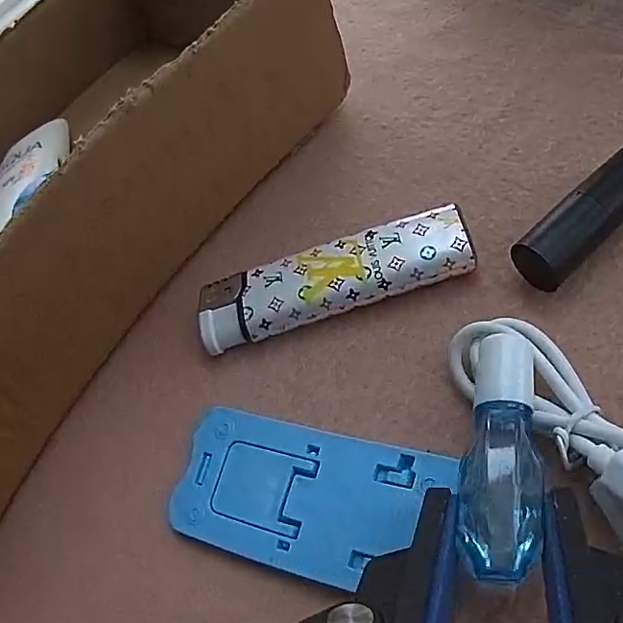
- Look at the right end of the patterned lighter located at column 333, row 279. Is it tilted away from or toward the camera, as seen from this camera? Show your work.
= Ends: right column 470, row 235; left column 198, row 327
Axis, left to right (right, down, forward): x=0.93, y=-0.31, z=-0.18
Result: Toward.
